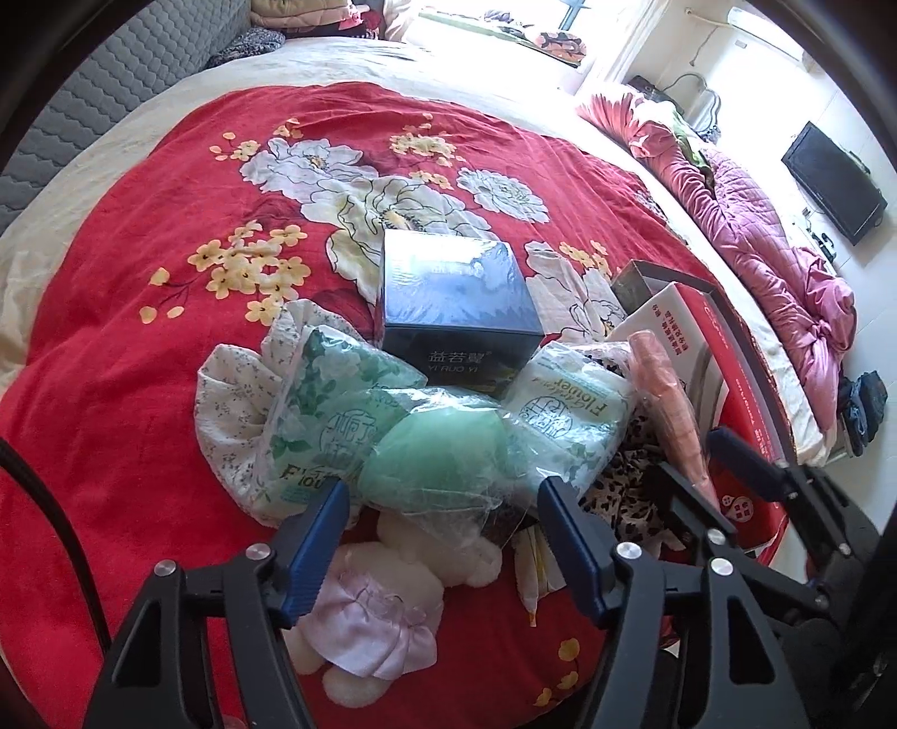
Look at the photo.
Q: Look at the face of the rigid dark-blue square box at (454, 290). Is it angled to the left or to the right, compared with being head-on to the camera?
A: To the right
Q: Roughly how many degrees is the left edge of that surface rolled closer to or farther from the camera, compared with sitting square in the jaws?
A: Closer to the camera by 11 degrees
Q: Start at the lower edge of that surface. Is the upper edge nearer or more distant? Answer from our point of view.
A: More distant
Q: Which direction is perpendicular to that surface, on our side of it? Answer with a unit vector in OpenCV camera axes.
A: [0.21, -0.55, -0.81]
